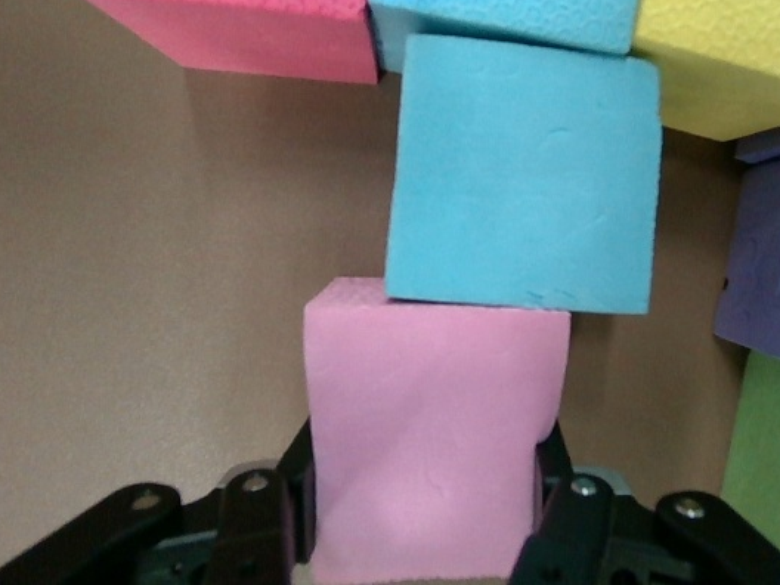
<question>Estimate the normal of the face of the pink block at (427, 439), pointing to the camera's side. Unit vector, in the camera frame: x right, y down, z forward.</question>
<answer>x=-0.03, y=0.21, z=-0.98</answer>
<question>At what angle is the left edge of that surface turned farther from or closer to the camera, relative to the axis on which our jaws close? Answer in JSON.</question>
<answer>{"direction": "closer", "degrees": 6}</answer>
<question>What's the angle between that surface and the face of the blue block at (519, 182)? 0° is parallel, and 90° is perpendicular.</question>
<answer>4 degrees</answer>
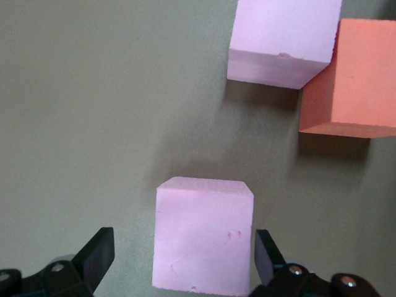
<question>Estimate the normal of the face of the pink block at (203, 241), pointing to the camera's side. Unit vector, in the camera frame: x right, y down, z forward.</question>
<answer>x=-0.08, y=-0.02, z=-1.00</answer>
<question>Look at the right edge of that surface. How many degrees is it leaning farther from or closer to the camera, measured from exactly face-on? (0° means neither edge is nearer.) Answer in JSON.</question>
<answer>{"direction": "closer", "degrees": 4}</answer>
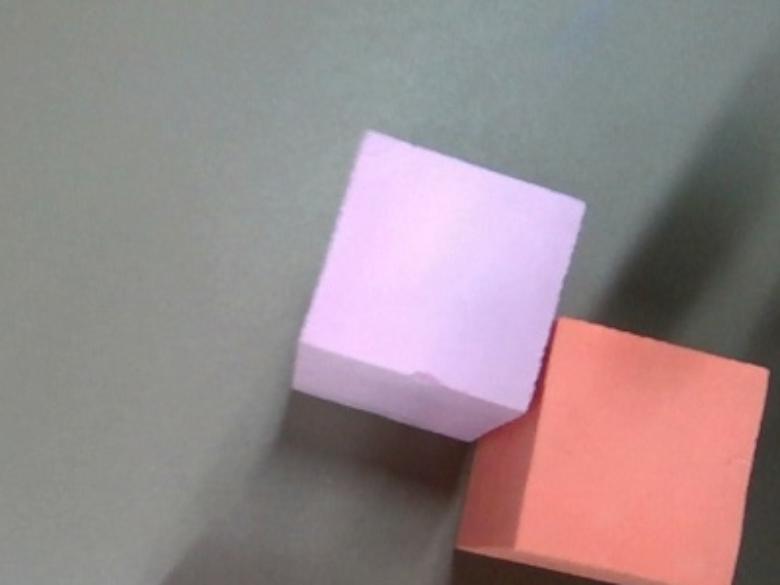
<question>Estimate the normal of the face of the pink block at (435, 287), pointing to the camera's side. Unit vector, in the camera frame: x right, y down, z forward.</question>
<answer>x=0.16, y=-0.30, z=-0.94</answer>
